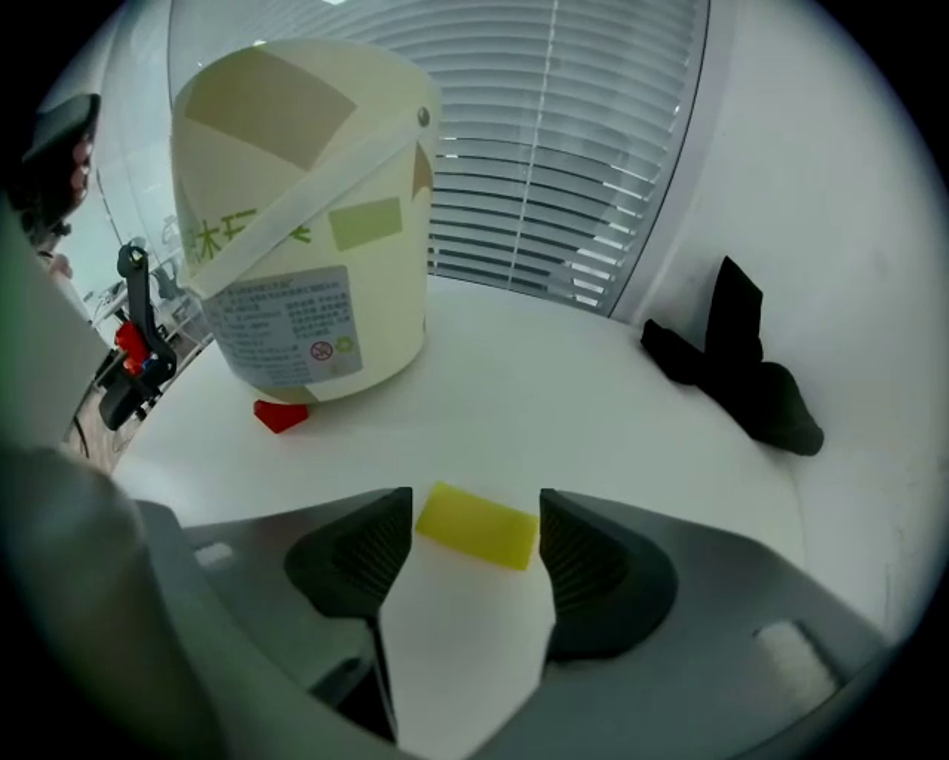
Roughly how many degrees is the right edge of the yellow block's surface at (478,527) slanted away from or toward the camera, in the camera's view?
4 deg away
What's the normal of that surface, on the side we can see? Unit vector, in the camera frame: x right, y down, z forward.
[0.06, -0.54, -0.84]
